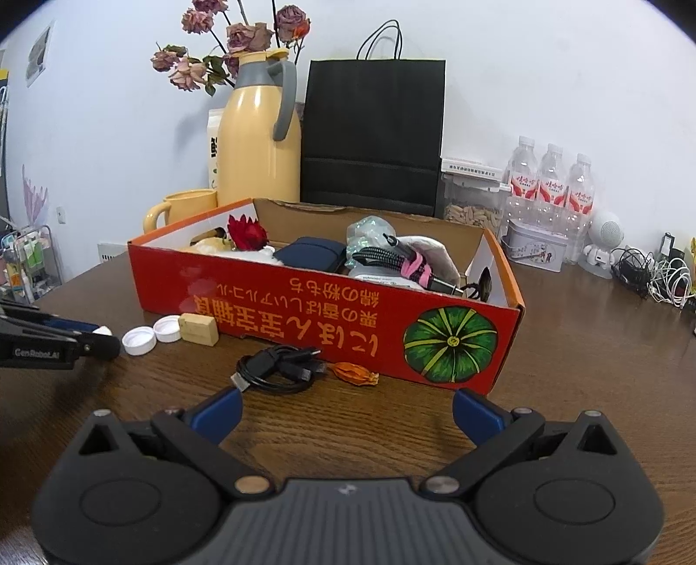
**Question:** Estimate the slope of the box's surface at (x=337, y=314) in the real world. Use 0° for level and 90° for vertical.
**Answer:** 87 deg

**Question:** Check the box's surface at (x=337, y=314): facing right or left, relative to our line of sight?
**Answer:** left

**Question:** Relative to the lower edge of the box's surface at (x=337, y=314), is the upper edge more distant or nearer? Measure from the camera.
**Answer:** nearer

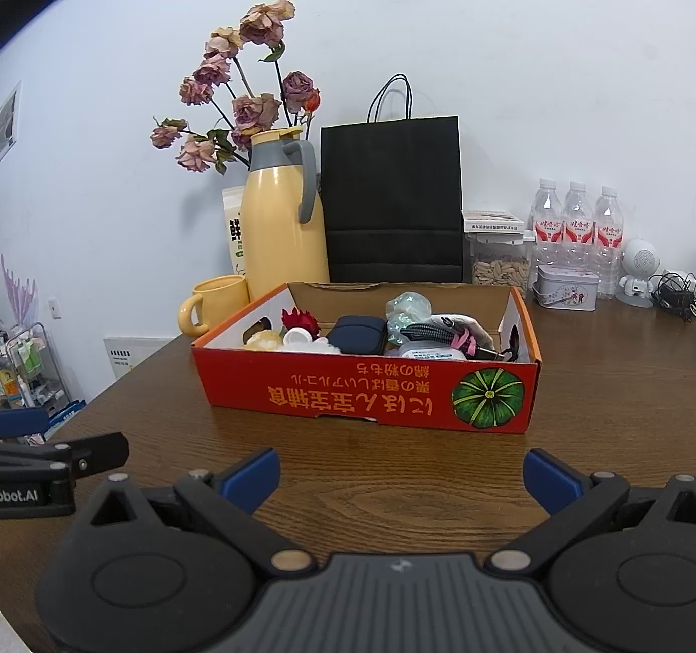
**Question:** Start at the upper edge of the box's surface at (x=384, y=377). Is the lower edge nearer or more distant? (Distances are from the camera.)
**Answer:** more distant

